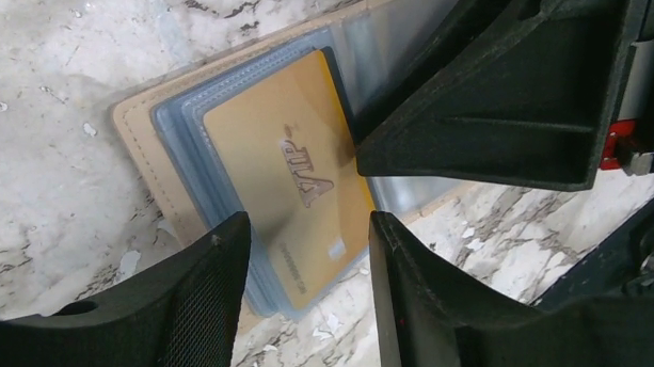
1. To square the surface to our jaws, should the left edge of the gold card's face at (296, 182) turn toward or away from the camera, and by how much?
turn it 34 degrees away from the camera
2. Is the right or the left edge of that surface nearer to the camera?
the left edge
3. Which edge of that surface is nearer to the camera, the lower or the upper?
the upper edge
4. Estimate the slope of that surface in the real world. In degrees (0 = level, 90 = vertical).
7 degrees
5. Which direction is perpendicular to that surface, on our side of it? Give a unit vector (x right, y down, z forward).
[0.57, 0.23, -0.79]
